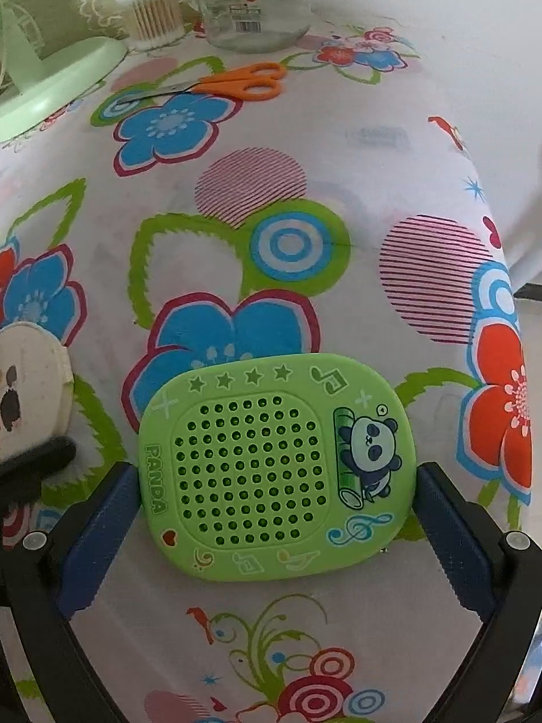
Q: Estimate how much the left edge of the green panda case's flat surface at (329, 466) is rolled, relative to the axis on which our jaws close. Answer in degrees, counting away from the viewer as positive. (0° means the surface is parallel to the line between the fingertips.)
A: 2
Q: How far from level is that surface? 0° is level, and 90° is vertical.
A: 2 degrees
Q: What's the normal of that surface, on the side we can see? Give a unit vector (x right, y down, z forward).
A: x=-0.05, y=-0.27, z=-0.96
